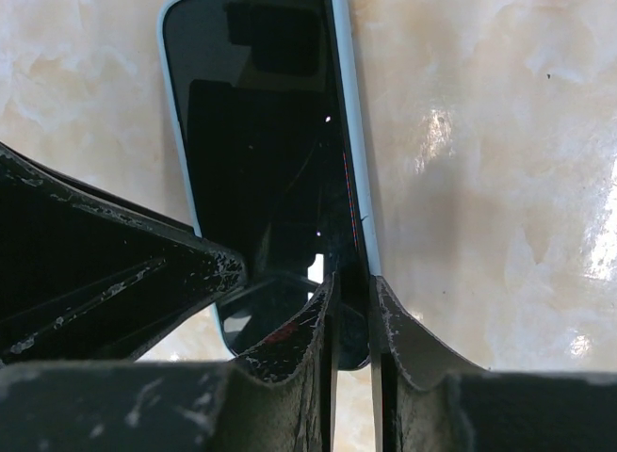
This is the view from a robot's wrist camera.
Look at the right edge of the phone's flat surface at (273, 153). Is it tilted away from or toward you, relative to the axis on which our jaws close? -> Toward.
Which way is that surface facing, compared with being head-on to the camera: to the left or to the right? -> Left.
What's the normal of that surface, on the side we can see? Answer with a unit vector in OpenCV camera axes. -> (-0.40, 0.21, -0.89)
